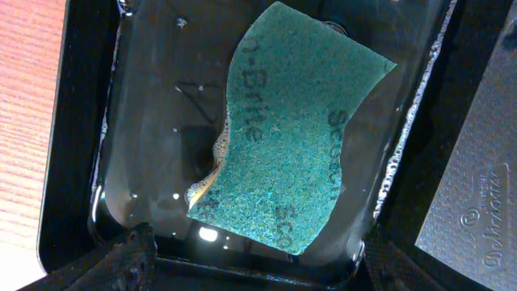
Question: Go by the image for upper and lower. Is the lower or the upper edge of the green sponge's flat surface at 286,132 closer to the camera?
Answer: the upper edge

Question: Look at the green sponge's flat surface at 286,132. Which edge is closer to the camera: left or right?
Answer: the left edge

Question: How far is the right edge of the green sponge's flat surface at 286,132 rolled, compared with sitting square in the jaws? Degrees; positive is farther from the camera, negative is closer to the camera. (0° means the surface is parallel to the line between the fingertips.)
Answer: 6

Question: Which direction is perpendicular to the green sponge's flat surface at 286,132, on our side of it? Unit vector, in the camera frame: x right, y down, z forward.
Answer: [0.09, 0.23, -0.97]

